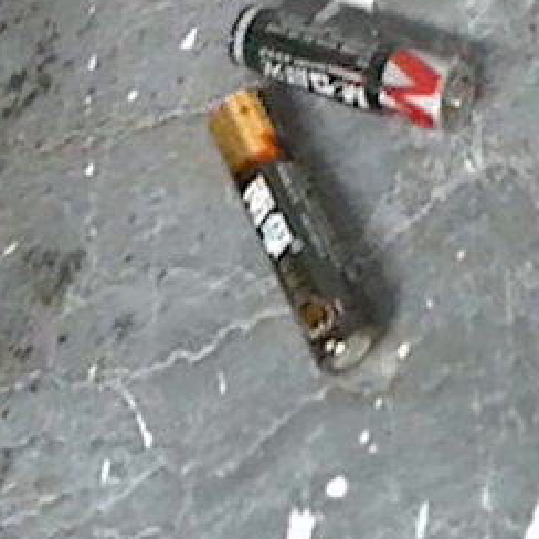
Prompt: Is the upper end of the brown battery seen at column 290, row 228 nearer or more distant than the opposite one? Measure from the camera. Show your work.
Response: Ends: upper column 224, row 99; lower column 358, row 362
Axis, lower to upper (right, down, forward): (-0.45, -0.77, 0.45)
Result: more distant

